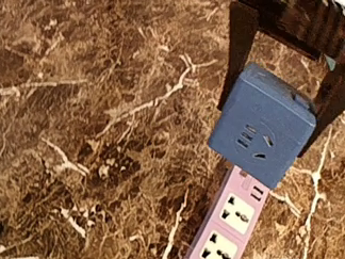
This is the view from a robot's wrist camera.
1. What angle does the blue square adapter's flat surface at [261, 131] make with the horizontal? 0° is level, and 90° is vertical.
62°
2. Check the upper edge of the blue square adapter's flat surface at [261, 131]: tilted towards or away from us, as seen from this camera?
towards us
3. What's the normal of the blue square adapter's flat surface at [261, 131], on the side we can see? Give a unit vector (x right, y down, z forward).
(-0.33, 0.32, -0.89)
